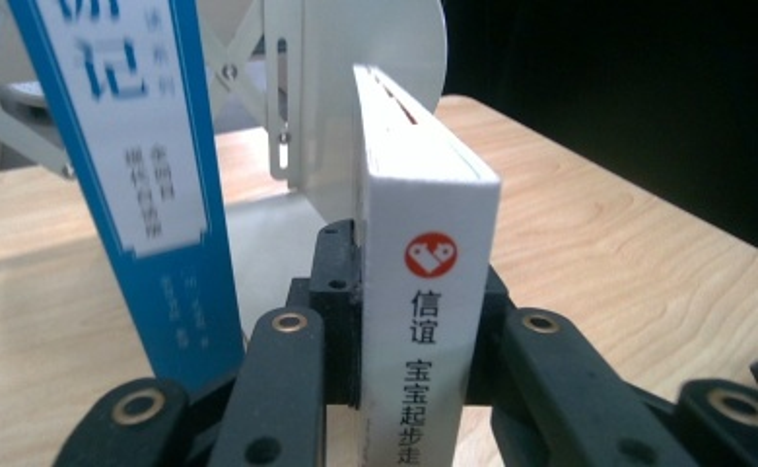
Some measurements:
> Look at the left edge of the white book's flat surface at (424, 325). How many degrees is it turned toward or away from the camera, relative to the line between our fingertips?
2° away from the camera
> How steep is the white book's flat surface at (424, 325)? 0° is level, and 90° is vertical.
76°
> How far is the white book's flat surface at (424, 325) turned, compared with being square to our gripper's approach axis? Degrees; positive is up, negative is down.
-8
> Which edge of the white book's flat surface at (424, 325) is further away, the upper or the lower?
the lower edge
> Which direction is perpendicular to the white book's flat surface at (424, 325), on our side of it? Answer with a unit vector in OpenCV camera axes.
[0.04, 0.42, -0.91]
